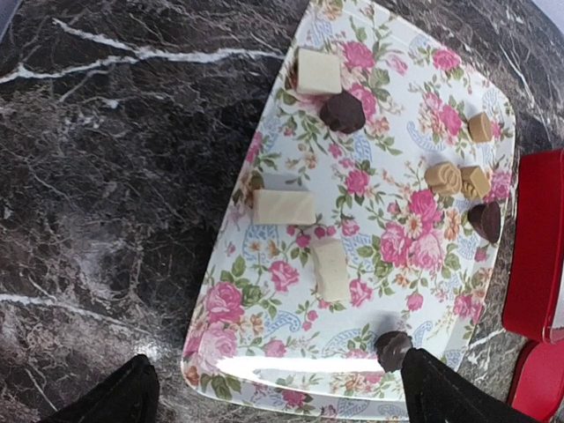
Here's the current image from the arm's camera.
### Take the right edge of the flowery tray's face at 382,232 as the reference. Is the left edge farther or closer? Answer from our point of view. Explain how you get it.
Normal (right, down, forward): x=0.21, y=-0.01, z=-0.98
Result: closer

